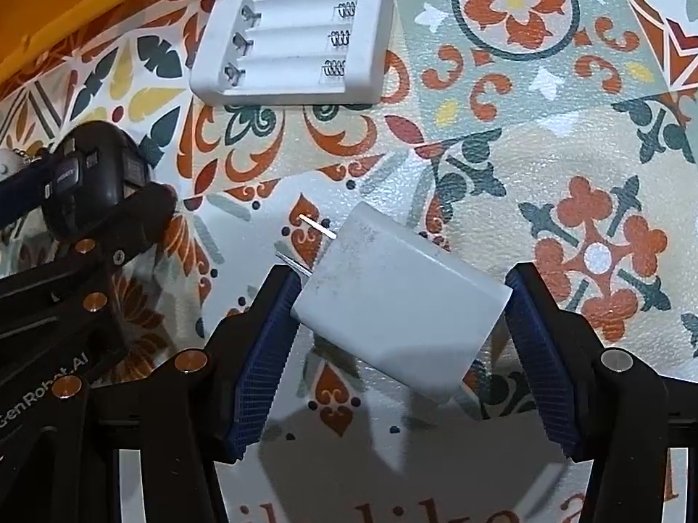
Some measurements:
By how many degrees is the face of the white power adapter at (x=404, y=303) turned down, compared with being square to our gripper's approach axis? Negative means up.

-31

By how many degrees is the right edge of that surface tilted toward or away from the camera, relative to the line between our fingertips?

5 deg toward the camera

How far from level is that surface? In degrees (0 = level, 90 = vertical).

5 deg

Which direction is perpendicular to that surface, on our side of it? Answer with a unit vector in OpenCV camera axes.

x=-0.19, y=-0.05, z=-0.98

